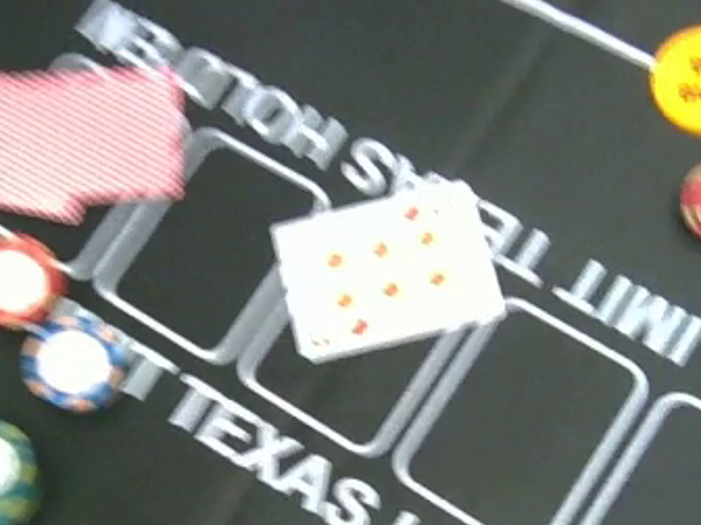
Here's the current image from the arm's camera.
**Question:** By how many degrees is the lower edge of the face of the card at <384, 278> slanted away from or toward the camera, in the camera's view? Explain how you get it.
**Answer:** Normal (right, down, forward): x=-0.02, y=-0.40, z=-0.92
Result: Toward by 22°.

